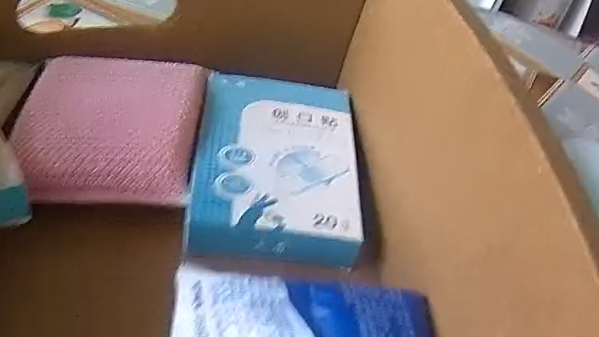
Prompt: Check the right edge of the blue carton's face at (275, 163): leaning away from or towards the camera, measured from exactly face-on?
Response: Away

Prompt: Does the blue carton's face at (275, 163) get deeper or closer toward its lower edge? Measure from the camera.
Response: Closer

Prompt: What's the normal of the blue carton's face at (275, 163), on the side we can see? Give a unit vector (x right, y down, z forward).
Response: (0.18, -0.73, -0.66)

